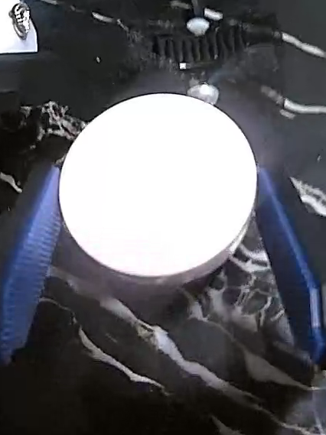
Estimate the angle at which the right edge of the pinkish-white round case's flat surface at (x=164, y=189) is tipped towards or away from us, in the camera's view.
Towards by 8 degrees.
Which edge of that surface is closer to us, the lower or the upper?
Lower.
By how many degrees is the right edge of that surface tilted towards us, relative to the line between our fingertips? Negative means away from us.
8
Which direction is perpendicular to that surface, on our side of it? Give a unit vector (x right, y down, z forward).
(-0.13, -0.28, -0.95)
